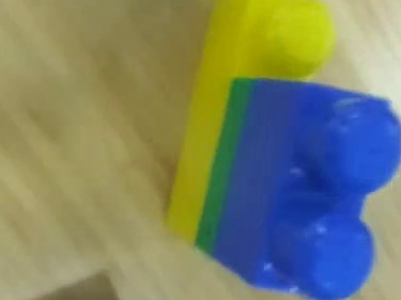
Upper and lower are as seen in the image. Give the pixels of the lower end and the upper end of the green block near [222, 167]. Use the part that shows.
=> [201, 253] and [244, 78]
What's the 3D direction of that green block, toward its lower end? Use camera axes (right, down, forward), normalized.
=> x=-0.23, y=0.97, z=0.06
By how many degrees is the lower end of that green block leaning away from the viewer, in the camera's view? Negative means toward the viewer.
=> 4
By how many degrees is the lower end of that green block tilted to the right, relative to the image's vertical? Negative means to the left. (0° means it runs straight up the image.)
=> -14
